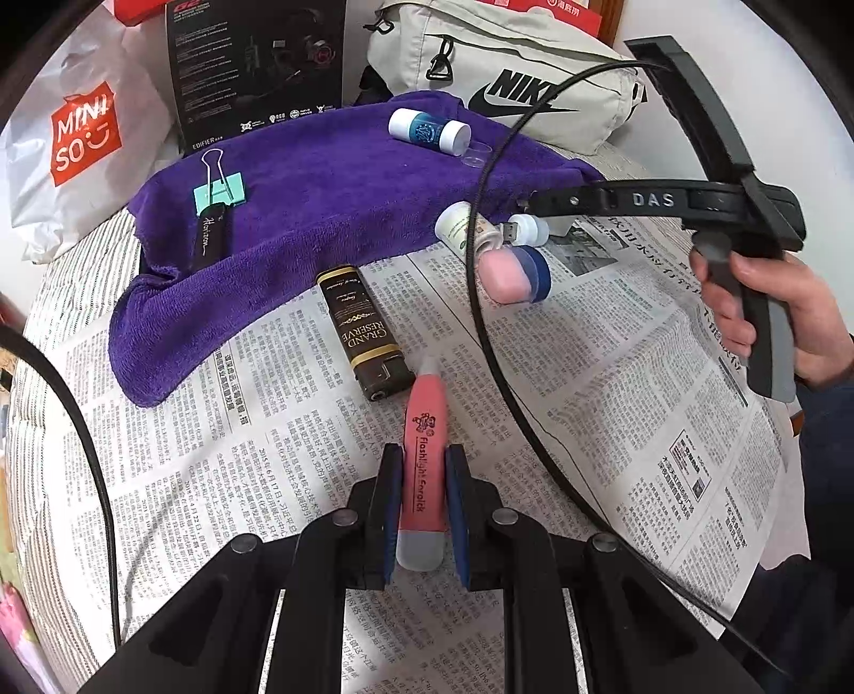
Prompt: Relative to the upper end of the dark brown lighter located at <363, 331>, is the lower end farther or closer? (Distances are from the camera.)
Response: closer

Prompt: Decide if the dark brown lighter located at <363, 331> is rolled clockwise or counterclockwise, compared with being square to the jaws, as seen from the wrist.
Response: CCW

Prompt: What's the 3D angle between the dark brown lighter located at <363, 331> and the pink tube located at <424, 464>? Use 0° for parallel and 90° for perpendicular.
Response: 30°

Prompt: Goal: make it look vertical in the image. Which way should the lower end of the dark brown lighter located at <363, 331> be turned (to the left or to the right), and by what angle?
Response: turn it left by 26°

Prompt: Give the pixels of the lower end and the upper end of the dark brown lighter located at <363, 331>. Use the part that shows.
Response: <395, 395> and <332, 267>

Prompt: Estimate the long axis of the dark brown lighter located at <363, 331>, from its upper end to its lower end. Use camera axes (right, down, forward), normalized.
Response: [0.46, 0.76, -0.45]

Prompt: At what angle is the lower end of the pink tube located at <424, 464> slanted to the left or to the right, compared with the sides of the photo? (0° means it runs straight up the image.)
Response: left by 2°

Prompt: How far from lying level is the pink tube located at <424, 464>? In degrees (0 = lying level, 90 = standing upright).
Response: 1°

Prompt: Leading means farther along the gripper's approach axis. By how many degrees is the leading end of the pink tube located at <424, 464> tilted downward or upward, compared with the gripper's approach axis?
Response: up by 42°

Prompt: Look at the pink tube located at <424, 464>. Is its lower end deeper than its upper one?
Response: no

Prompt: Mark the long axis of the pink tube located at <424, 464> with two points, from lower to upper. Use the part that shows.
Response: <420, 571> and <428, 357>

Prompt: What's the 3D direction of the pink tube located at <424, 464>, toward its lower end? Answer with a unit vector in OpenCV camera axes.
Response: [-0.03, 0.80, -0.59]

